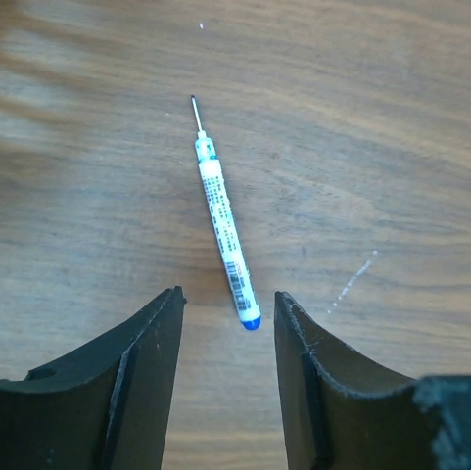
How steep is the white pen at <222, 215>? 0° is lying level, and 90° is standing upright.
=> 3 degrees
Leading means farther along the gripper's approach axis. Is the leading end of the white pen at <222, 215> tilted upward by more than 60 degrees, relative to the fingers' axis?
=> Nope
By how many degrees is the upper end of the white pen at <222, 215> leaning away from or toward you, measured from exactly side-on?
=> 0 degrees
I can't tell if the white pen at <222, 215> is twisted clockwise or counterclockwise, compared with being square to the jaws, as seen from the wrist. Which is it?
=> Counterclockwise
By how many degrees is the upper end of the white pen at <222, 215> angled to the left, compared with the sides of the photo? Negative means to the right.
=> 15
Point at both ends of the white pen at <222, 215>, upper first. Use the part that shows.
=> <190, 95> and <252, 330>
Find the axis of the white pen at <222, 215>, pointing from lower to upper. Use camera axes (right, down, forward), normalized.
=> [-0.25, -0.97, -0.05]
